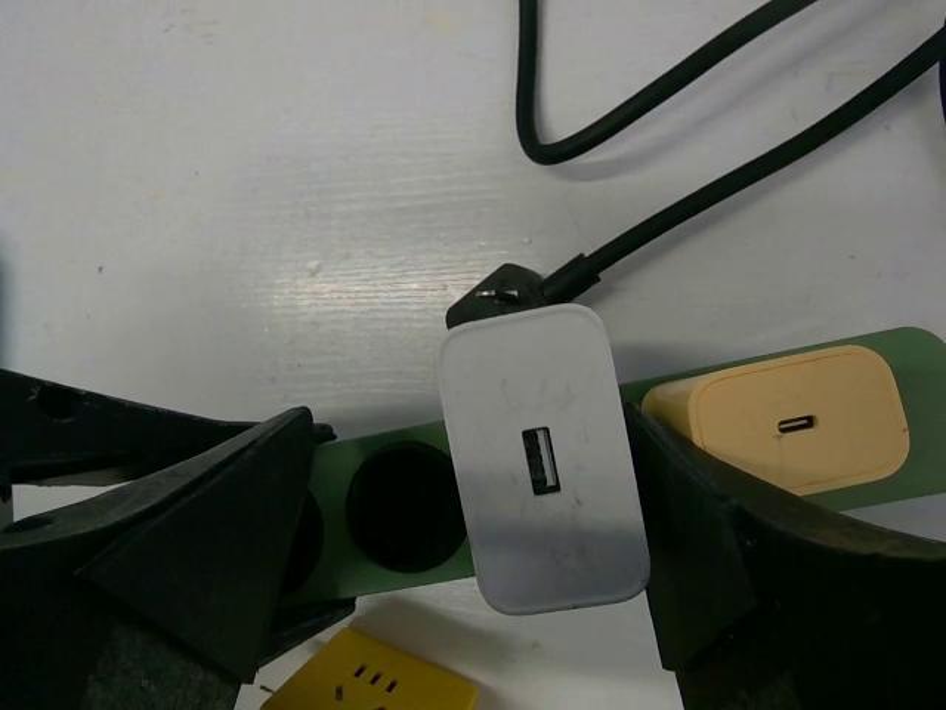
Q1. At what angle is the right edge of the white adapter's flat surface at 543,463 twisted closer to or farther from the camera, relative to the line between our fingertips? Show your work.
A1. Normal (right, down, forward): (-0.15, -0.06, -0.99)
Line between the fingertips: (1.00, 0.00, -0.03)
Result: 7° closer

